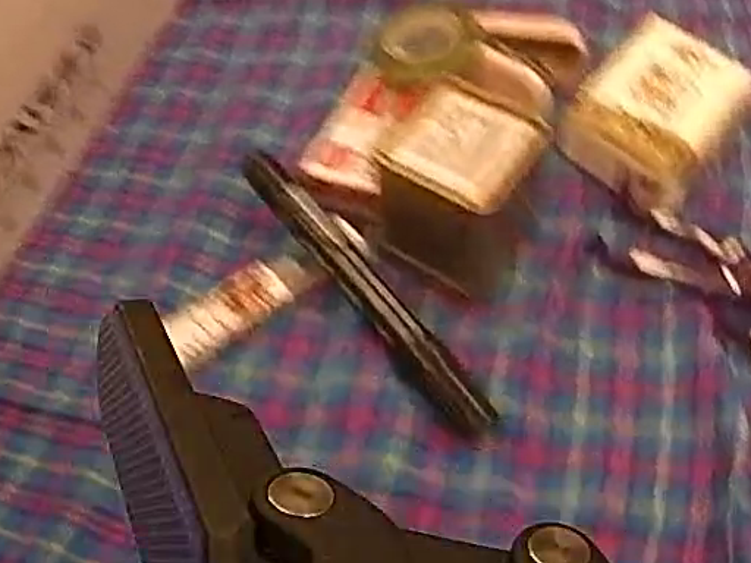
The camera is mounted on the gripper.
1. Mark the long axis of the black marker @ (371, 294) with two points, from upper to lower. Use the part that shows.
(251, 153) and (485, 437)
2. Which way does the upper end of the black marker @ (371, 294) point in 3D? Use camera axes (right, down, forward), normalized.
x=-0.60, y=-0.68, z=0.42
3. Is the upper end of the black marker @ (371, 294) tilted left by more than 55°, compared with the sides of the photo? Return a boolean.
false
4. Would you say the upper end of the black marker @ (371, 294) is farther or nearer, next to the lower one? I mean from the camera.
farther
